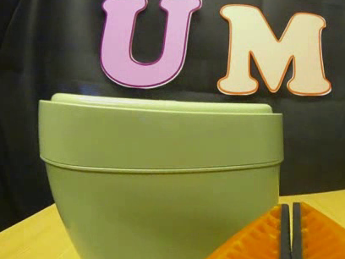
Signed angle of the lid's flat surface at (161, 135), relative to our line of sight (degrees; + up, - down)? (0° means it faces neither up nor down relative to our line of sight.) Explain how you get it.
Normal (right, down, forward): x=0.07, y=0.11, z=-0.99
Result: -7
